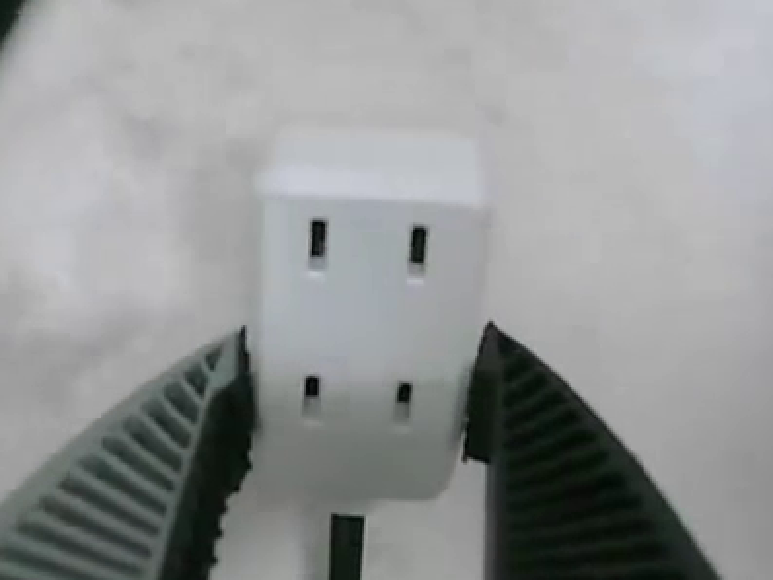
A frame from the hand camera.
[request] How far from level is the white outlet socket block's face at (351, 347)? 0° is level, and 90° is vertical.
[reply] 1 deg
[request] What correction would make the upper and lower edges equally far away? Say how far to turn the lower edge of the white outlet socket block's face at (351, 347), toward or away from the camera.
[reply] turn it toward the camera by 29 deg
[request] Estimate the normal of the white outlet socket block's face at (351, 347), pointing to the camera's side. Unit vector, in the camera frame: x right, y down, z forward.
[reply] (0.02, 0.43, -0.90)
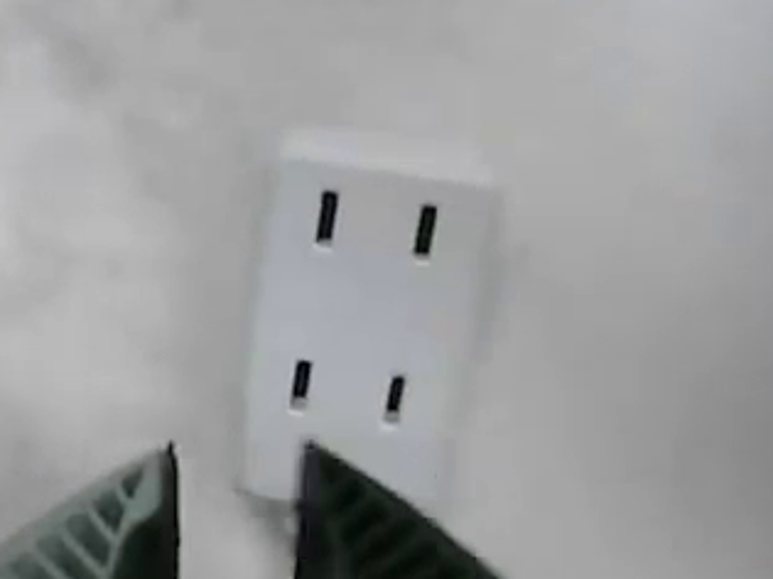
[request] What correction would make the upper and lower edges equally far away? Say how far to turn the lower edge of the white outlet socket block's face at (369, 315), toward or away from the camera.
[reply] turn it toward the camera by 15 deg
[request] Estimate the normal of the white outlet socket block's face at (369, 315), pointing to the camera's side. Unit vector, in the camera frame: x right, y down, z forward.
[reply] (0.01, 0.24, -0.97)
